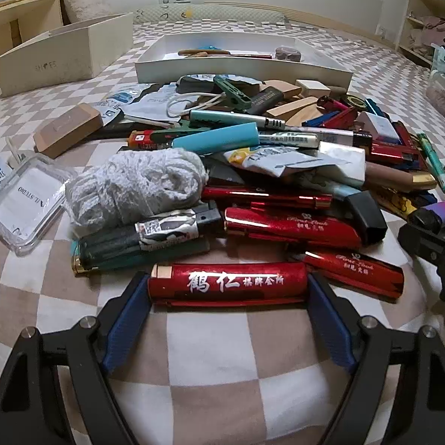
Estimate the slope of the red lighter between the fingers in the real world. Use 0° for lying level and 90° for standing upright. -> 3 degrees
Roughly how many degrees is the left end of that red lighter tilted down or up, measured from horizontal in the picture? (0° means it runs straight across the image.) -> down by 1 degree
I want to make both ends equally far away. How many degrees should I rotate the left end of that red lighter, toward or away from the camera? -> turn it away from the camera by 1 degree
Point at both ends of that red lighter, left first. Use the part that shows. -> x=148, y=285 and x=307, y=280
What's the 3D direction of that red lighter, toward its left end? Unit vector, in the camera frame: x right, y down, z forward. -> (-1.00, 0.02, 0.00)
